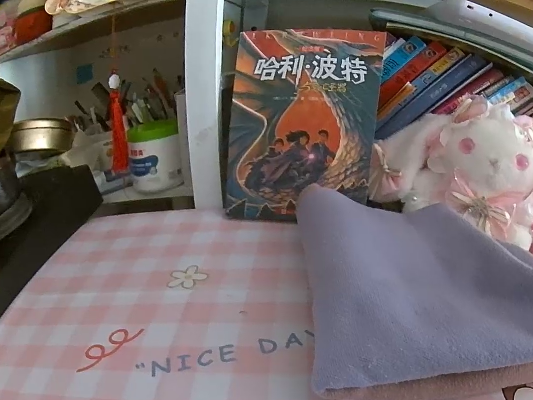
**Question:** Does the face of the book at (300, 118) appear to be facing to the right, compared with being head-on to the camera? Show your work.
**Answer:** Normal (right, down, forward): (-0.36, 0.11, -0.93)
Result: No.

